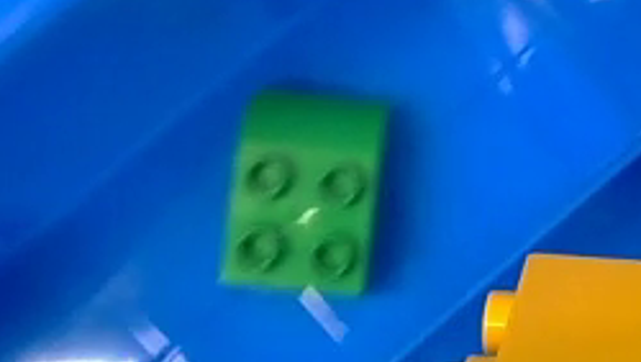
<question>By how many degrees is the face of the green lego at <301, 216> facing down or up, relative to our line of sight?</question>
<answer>Up by 3°.</answer>
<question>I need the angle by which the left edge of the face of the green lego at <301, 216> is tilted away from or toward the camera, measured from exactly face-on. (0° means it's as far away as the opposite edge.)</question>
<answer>Away by 8°.</answer>
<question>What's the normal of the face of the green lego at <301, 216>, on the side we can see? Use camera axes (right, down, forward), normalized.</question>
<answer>(-0.11, -0.09, -0.99)</answer>
